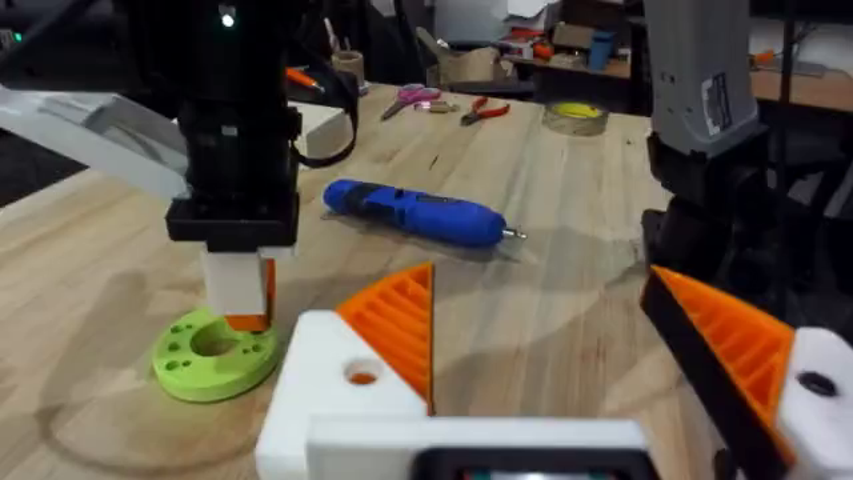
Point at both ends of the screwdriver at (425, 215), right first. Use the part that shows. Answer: (525, 237) and (324, 192)
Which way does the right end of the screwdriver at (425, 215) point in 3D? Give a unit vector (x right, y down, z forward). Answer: x=0.91, y=0.22, z=-0.35
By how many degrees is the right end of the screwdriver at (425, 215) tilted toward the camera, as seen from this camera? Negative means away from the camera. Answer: 22
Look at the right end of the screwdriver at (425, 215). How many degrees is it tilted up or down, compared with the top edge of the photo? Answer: 13 degrees down.
